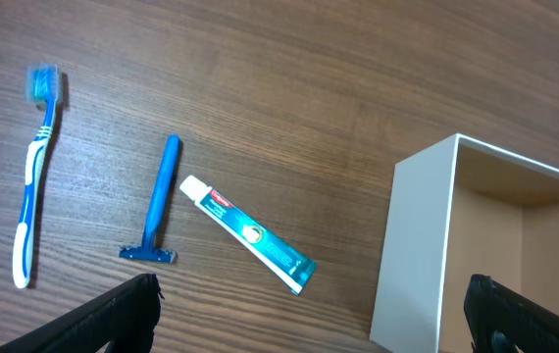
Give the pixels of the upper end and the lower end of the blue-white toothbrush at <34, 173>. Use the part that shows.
<53, 65> and <14, 288>
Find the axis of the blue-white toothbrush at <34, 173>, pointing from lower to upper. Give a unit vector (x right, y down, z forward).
x=0.00, y=-0.98, z=0.22
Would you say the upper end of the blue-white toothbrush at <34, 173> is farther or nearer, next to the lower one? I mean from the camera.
Farther.
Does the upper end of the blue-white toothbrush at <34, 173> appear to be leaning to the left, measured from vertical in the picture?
No.
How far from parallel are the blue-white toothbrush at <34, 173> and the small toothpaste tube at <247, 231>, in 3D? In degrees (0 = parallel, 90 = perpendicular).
53°.
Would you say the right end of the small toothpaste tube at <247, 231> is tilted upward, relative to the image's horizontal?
No.
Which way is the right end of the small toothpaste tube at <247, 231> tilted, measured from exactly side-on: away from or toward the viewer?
Away.
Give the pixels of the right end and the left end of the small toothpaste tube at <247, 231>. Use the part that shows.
<309, 279> and <184, 181>
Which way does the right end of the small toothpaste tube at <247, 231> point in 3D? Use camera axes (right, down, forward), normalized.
x=0.76, y=0.64, z=0.11
